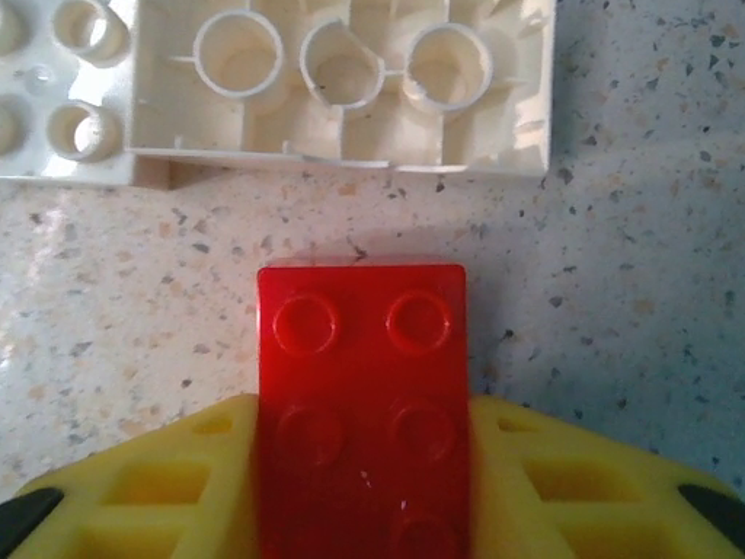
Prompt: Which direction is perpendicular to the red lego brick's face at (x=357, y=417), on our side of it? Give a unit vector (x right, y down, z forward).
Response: (0.05, 0.05, -1.00)

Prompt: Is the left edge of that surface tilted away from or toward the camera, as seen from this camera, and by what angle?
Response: 2 degrees toward.

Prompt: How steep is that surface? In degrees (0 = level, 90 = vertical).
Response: 3 degrees.

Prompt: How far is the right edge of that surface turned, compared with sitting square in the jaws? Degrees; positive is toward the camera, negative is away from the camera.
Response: -2

